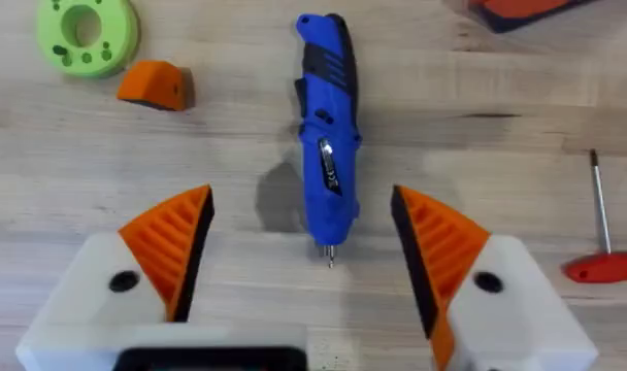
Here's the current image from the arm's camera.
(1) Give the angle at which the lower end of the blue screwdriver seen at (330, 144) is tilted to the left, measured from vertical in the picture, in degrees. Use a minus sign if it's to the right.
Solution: -1
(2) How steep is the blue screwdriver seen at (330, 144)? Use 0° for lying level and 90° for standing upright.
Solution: 3 deg
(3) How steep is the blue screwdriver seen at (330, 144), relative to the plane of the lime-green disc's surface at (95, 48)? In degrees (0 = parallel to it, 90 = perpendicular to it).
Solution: 2 deg
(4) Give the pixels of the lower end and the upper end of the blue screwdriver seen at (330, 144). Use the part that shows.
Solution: (331, 267) and (328, 13)
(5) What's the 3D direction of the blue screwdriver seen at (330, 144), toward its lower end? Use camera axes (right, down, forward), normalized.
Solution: [0.01, 1.00, 0.06]
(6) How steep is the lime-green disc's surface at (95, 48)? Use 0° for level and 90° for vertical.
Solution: 1 deg
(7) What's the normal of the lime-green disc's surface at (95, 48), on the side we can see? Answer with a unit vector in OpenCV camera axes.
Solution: [-0.02, 0.10, -0.99]
